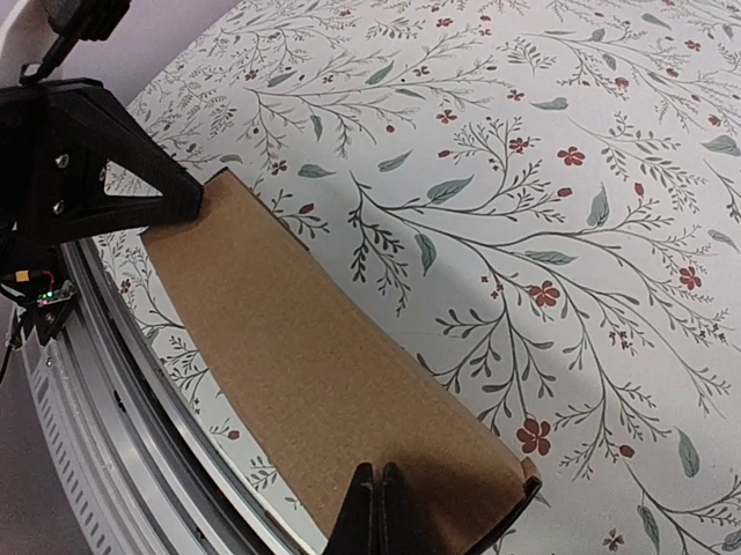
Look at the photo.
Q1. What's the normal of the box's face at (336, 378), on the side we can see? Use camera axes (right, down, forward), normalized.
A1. x=-0.25, y=-0.44, z=-0.86

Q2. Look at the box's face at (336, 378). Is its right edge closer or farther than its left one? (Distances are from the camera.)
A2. Closer.

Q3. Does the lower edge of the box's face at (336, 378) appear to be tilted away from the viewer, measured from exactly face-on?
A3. No.

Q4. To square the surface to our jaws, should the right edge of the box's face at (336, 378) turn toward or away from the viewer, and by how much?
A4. Turn it 13° away from the viewer.

